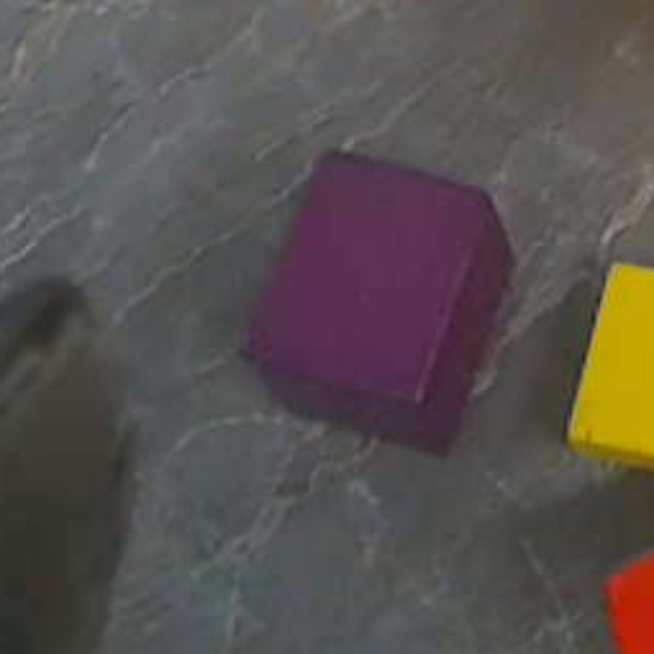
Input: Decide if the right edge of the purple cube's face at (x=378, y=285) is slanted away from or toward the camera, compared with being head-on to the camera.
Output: toward
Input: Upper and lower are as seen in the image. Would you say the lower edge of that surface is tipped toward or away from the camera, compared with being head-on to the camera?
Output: toward
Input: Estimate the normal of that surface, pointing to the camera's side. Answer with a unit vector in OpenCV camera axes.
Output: (-0.24, -0.25, -0.94)
